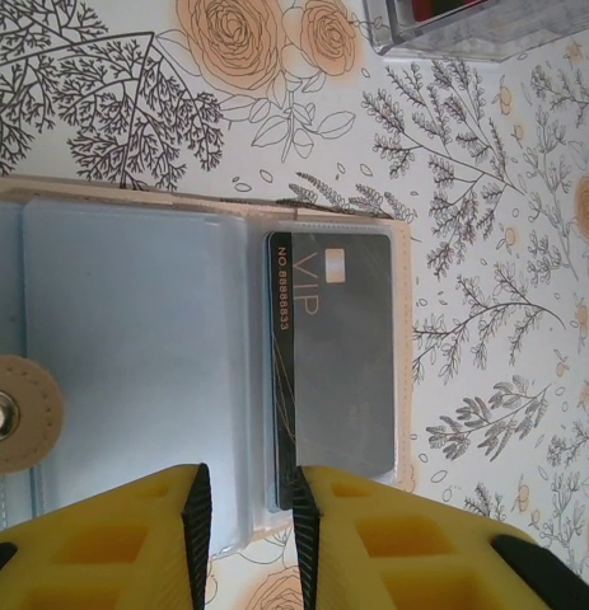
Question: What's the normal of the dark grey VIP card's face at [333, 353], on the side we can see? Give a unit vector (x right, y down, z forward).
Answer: [0.65, 0.02, -0.76]

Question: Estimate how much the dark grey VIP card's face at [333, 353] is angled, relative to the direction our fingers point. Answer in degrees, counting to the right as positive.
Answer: 38

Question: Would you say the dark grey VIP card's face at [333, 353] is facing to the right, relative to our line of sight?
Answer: yes

